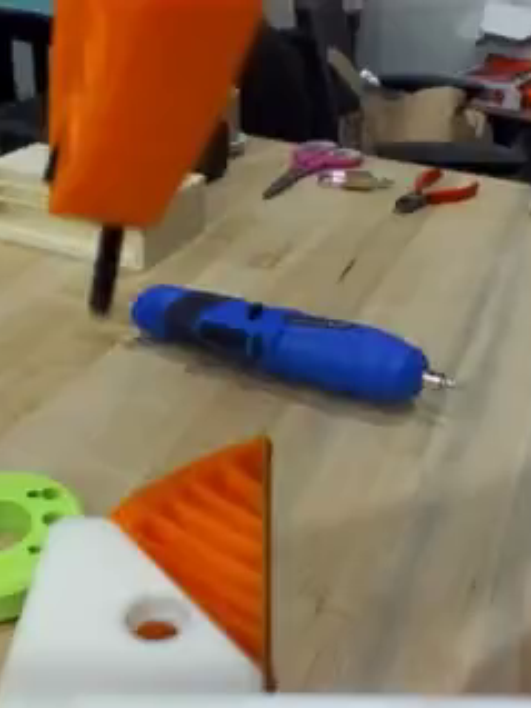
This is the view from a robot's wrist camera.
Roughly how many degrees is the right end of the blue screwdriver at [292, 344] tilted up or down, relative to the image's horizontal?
14 degrees down
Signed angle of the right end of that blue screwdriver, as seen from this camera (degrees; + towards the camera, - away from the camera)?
21
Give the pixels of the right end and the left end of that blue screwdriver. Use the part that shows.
[454, 385] and [133, 303]
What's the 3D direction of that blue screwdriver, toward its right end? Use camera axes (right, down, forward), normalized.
(0.90, 0.24, -0.37)
